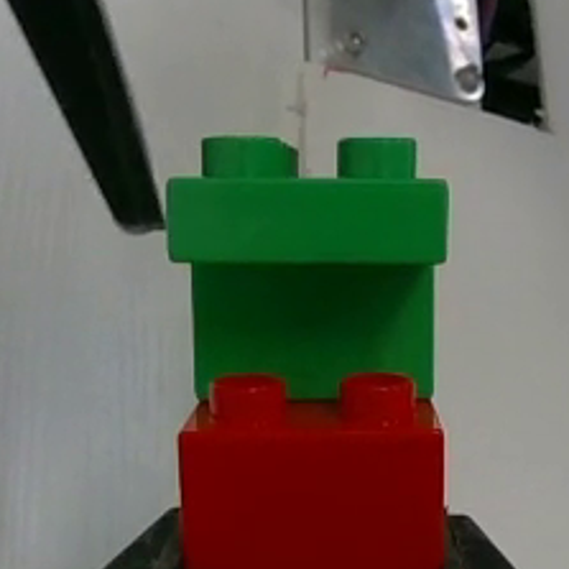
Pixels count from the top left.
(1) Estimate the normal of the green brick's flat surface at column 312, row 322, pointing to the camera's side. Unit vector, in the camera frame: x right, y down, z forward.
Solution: (0.01, 0.29, -0.96)
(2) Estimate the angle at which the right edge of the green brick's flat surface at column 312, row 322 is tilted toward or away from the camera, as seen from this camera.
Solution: Away by 2°.
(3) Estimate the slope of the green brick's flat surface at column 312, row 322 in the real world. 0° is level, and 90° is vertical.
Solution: 45°.
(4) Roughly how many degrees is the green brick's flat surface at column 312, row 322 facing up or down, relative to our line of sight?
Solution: Down by 19°.
